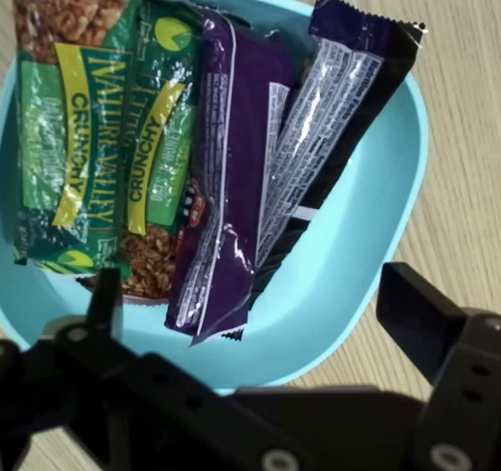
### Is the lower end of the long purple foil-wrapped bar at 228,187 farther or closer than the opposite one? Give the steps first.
Ends: lower 201,346; upper 257,14
Axis, upper to lower (right, down, forward): (-0.17, 0.95, 0.27)
Result: Farther

